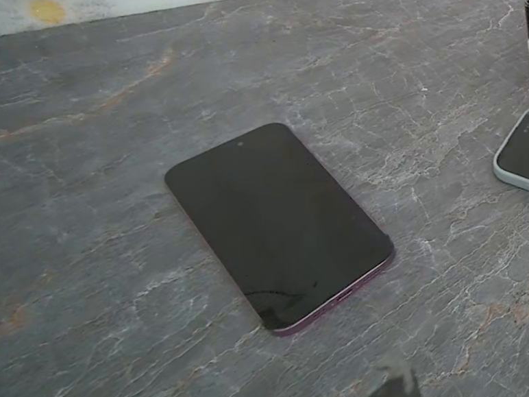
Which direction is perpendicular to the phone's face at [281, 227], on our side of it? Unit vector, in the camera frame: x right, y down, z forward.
(-0.33, -0.62, -0.71)
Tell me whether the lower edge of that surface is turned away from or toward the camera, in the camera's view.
toward the camera
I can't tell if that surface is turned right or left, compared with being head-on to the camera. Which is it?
left
